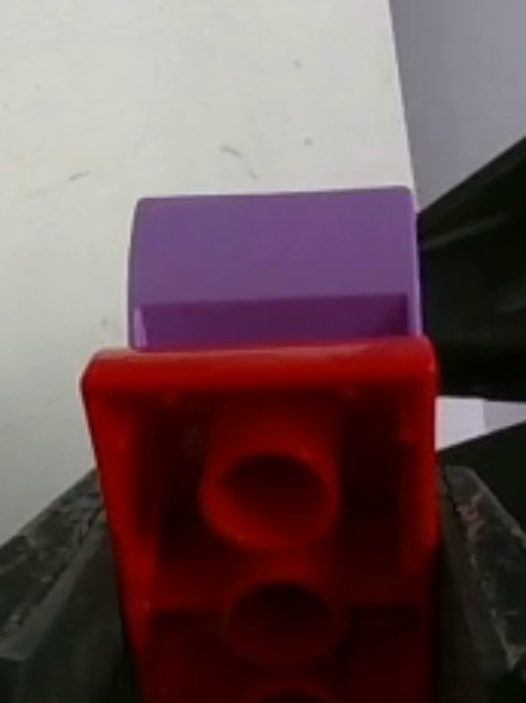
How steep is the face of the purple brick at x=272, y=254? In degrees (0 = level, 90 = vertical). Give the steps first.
Normal (right, down, forward): (-0.06, -0.49, -0.87)
Up: (0.90, -0.02, -0.44)
Result: 70°
